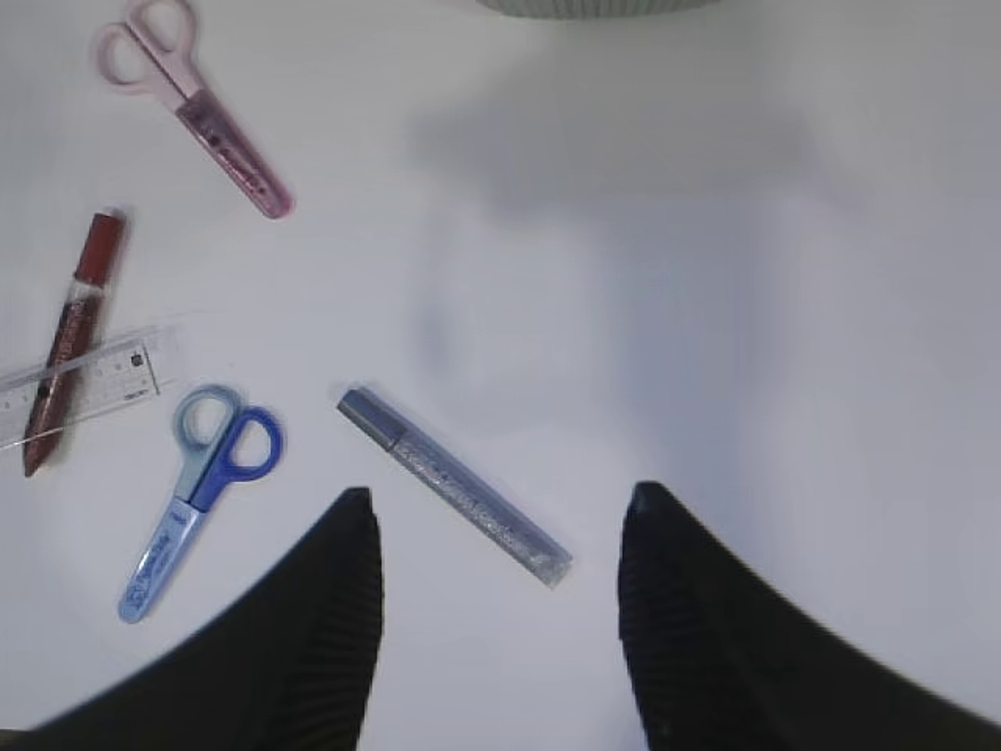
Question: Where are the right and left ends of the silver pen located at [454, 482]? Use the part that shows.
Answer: [564, 574] and [346, 392]

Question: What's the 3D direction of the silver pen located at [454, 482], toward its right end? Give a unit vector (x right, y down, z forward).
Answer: [0.77, 0.63, -0.04]

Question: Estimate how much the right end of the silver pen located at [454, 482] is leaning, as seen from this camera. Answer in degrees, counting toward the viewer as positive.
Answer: 0

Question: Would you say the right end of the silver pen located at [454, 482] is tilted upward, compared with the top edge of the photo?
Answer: nope

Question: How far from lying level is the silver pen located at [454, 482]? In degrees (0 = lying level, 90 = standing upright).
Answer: 0°

